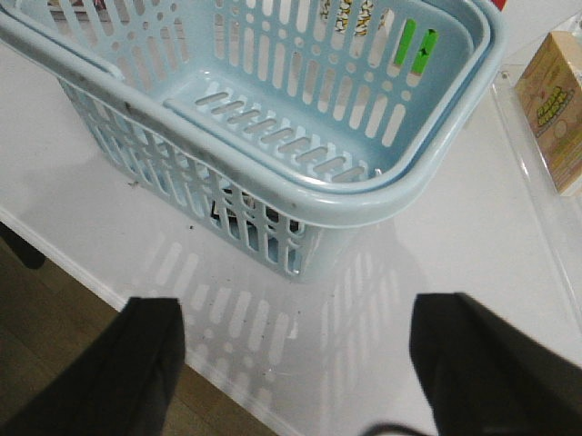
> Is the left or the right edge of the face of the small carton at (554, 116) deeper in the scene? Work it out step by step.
Normal (right, down, forward): [-0.99, -0.03, -0.11]
Result: left
